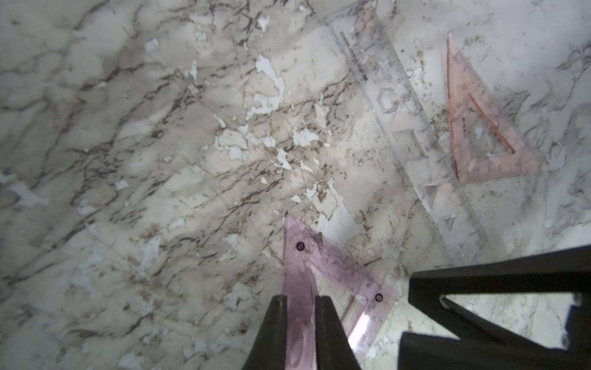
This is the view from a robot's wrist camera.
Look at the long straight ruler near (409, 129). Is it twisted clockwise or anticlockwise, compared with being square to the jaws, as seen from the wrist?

anticlockwise

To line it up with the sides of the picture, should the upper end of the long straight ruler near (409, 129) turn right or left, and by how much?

turn it 27 degrees right

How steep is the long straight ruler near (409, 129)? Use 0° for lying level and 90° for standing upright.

0 degrees

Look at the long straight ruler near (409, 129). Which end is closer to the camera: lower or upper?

upper

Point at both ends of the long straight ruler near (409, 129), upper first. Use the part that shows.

(342, 0) and (477, 261)

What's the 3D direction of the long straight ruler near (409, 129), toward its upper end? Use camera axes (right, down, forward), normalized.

[-0.55, -0.83, -0.12]

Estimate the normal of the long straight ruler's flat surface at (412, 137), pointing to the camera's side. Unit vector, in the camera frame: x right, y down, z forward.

[0.24, -0.02, -0.97]

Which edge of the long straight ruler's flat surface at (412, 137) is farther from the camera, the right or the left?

right

